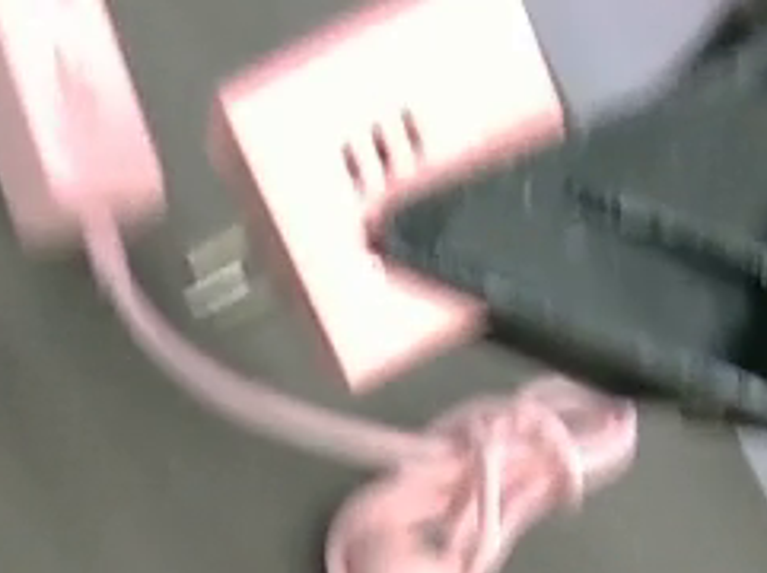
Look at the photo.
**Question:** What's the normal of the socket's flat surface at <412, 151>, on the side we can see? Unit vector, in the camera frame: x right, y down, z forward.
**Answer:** x=0.15, y=-0.14, z=-0.98

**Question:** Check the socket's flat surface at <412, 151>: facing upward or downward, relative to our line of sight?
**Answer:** Up.

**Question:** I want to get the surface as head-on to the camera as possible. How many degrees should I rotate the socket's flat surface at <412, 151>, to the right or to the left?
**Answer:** Turn it left by 10 degrees.

